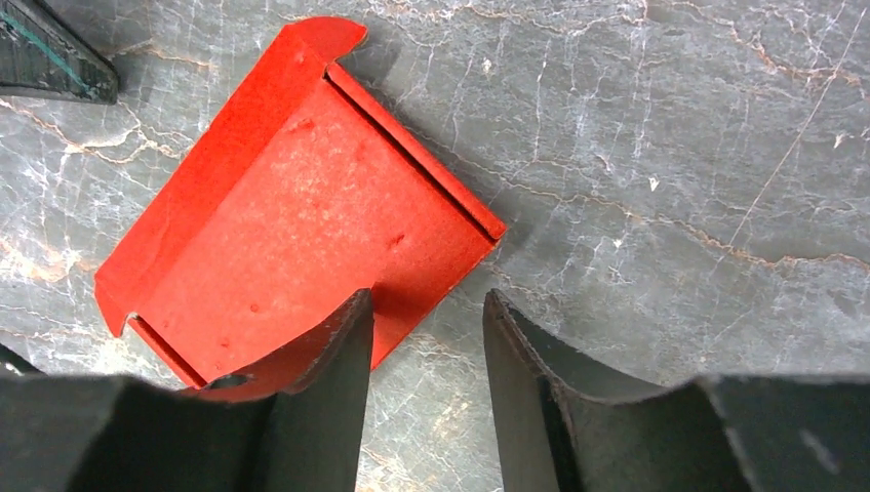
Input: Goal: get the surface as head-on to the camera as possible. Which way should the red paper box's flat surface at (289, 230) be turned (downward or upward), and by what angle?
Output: turn it 7 degrees upward
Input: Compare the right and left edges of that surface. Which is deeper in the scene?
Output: the left edge
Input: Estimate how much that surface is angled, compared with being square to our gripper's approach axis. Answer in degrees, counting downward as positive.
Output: -42
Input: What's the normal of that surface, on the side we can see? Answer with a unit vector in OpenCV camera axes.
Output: x=-0.17, y=0.14, z=-0.98
